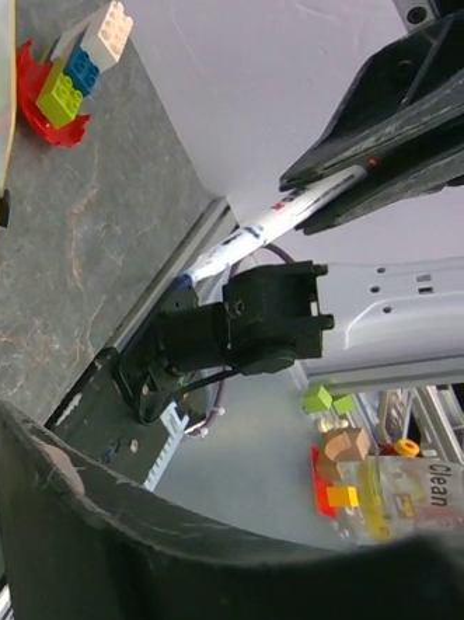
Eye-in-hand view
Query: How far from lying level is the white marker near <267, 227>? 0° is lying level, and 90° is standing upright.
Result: 33 degrees
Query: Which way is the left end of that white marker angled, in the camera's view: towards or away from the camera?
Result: Towards
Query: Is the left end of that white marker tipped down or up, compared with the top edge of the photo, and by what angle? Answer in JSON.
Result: {"direction": "down", "degrees": 33}
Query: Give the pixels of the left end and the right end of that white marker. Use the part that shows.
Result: <187, 279> and <361, 166>
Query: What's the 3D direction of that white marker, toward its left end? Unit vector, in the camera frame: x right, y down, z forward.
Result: x=-0.69, y=0.52, z=-0.51
